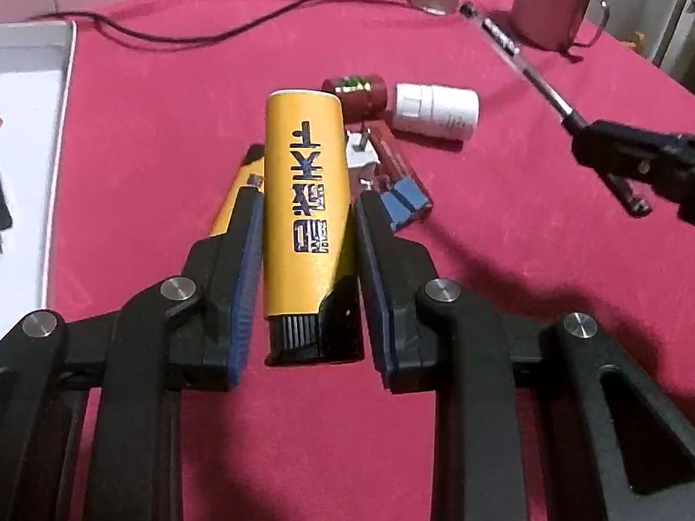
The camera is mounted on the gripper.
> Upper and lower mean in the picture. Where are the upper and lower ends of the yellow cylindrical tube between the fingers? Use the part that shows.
(x=303, y=90) and (x=315, y=363)
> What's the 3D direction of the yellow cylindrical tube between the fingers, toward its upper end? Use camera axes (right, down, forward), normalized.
[-0.08, -0.97, 0.23]
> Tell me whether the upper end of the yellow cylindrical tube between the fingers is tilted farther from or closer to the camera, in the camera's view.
farther
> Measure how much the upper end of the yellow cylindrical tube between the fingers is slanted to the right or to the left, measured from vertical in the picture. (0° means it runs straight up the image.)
3° left
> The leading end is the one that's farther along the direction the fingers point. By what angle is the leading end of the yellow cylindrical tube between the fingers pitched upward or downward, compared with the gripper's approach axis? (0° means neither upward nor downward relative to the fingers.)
40° up
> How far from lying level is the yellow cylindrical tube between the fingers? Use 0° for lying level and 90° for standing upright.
19°
